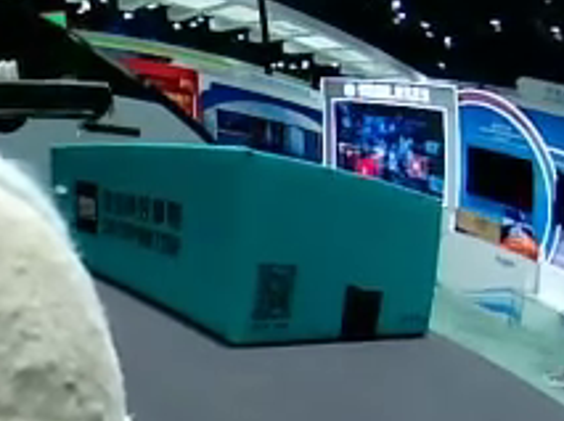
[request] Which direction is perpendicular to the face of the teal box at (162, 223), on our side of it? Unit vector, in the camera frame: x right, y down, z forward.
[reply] (-0.70, -0.06, -0.71)
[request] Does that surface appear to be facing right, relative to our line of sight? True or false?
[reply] False
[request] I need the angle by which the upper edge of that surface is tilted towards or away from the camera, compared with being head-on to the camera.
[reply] Away from the camera by 2°
